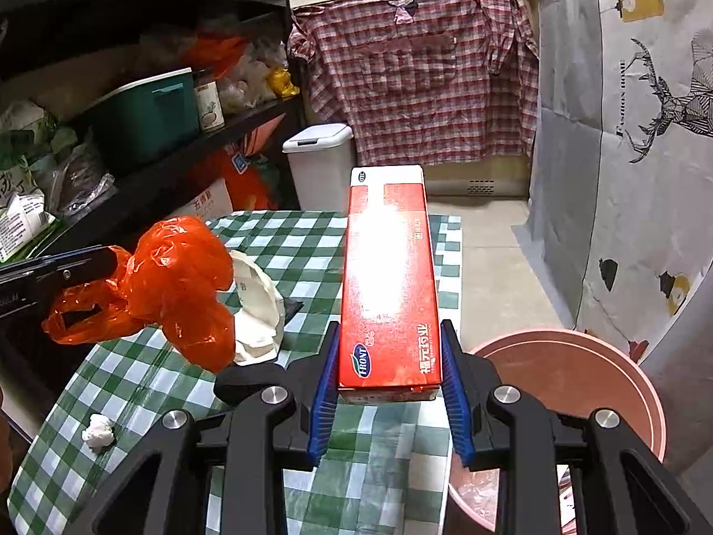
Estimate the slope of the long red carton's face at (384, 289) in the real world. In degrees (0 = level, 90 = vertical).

22°

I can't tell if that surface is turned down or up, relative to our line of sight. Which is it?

up

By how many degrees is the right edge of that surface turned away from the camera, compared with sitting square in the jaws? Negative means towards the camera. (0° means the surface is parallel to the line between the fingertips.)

-3

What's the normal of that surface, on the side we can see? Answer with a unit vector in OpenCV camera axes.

[-0.12, -0.54, -0.83]

